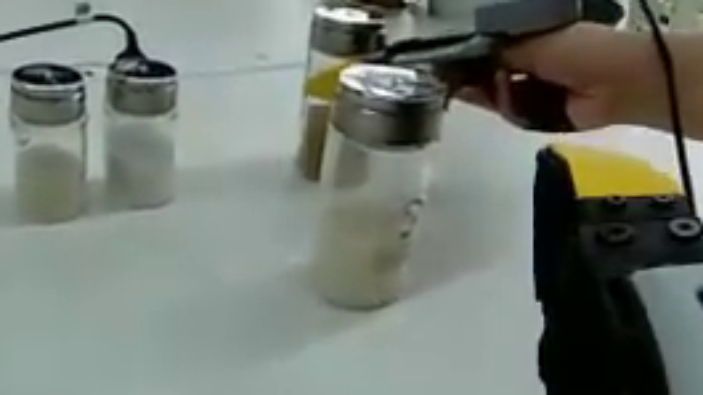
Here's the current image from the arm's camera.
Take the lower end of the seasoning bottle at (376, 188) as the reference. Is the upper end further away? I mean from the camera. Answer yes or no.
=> no
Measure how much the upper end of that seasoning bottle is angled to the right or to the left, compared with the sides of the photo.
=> to the right by 11 deg
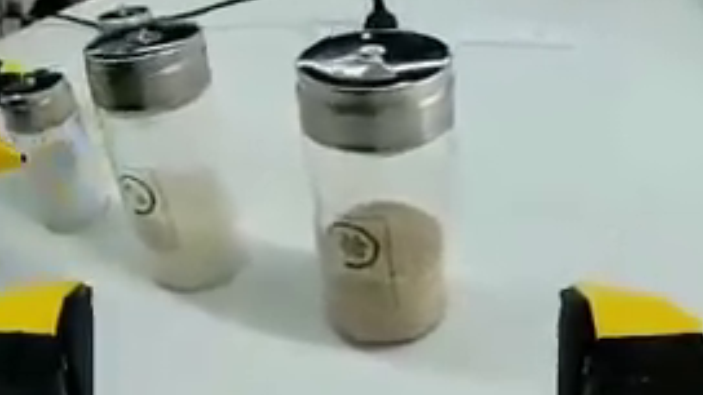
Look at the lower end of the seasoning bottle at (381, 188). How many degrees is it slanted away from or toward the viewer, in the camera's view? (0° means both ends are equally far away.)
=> away from the viewer by 37 deg
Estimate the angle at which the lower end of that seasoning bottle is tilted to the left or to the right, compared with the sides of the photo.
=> to the right by 1 deg
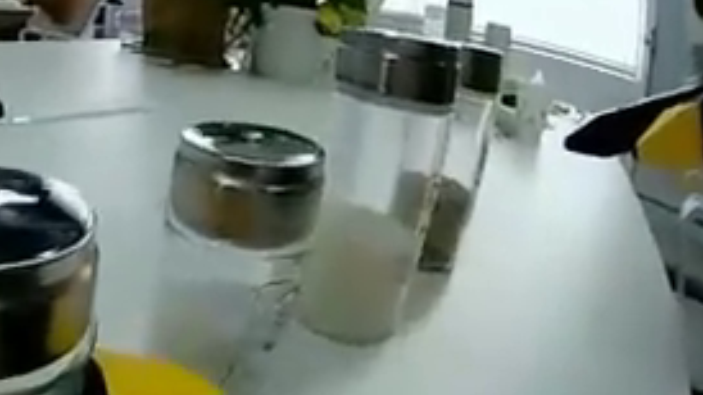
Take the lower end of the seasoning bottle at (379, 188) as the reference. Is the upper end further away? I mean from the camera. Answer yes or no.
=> no
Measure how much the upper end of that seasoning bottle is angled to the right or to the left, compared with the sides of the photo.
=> to the right by 12 deg
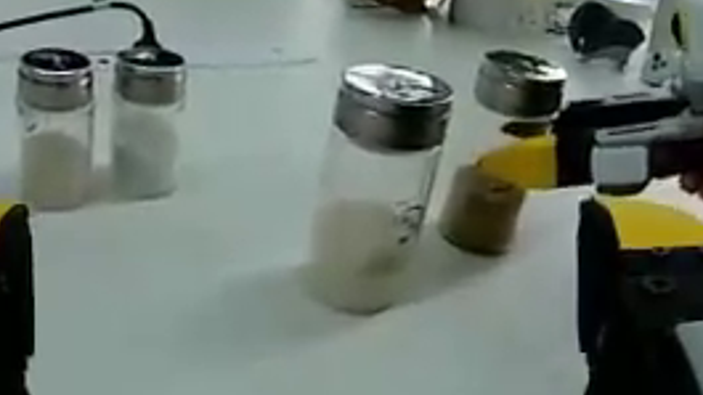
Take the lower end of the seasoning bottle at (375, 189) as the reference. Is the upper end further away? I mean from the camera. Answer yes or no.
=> no
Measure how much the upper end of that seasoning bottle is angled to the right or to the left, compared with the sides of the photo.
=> to the right by 13 deg
